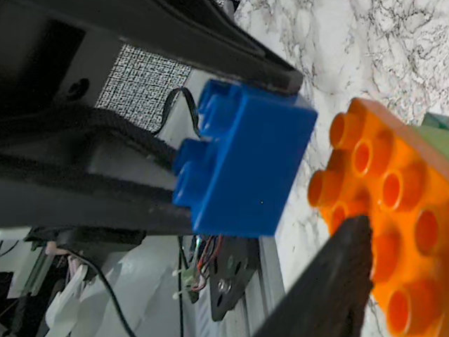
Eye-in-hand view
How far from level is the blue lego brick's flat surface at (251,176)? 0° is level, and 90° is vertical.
85°.
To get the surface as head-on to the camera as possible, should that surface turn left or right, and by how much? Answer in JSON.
{"turn": "left", "degrees": 13}
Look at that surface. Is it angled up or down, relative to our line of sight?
Down.
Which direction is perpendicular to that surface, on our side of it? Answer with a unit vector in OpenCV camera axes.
(0.16, 0.35, -0.92)
